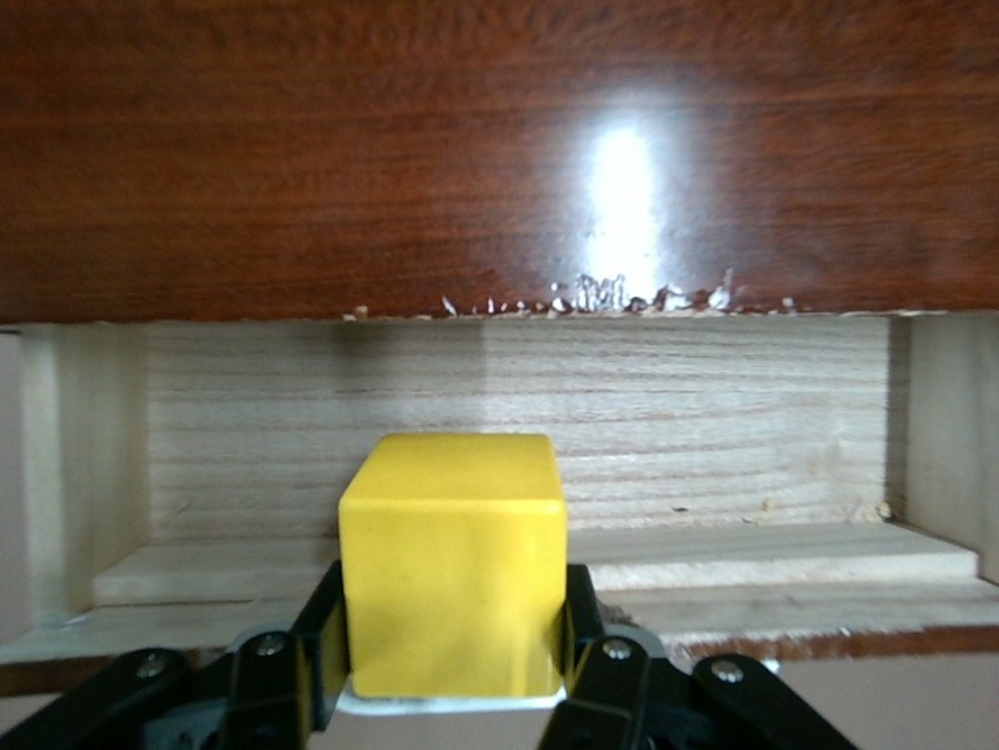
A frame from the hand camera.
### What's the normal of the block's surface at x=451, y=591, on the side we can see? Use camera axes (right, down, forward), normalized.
x=-0.02, y=0.13, z=-0.99

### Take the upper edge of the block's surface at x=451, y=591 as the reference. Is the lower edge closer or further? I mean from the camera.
Further

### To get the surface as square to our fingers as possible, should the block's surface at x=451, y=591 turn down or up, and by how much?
Turn it 1° up

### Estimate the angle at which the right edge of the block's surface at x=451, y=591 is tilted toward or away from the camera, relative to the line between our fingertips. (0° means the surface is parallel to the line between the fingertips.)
1° toward the camera

